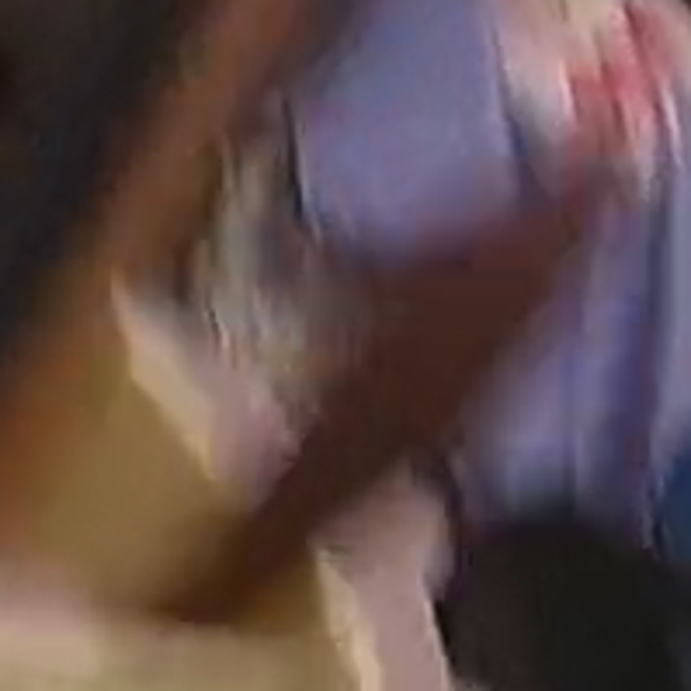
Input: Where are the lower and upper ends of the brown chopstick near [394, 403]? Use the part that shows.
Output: [181, 633] and [595, 164]
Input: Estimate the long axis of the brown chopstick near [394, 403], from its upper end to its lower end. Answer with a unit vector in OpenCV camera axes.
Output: x=-0.66, y=0.71, z=0.23
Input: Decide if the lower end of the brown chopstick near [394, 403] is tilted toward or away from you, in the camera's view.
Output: Away.
